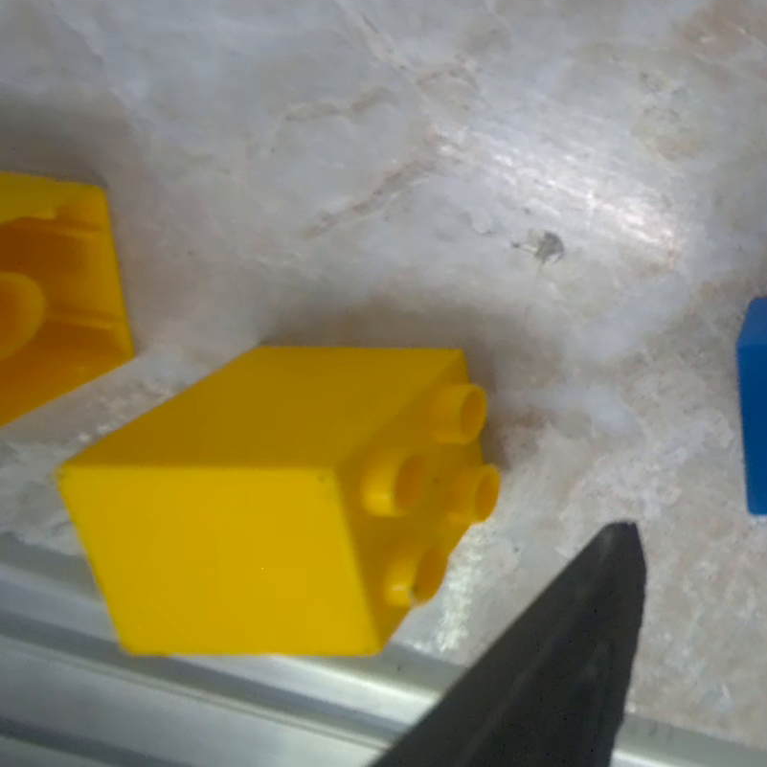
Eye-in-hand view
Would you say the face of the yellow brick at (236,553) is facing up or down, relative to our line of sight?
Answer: down
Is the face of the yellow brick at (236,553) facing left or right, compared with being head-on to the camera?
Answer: left
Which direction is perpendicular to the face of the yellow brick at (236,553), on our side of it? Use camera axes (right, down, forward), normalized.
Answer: (-0.54, 0.48, -0.70)
